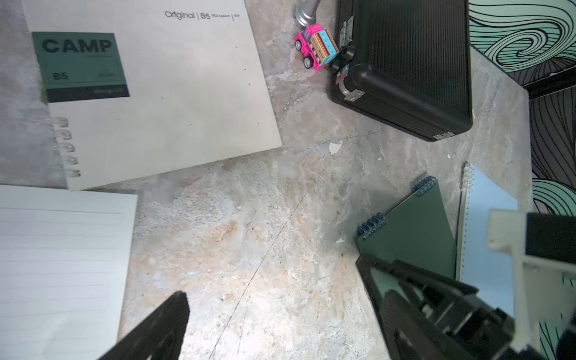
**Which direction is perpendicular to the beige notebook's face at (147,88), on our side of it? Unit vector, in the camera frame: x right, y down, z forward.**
[0.39, -0.12, -0.91]

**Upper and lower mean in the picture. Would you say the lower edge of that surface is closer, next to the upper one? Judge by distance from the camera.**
Yes.

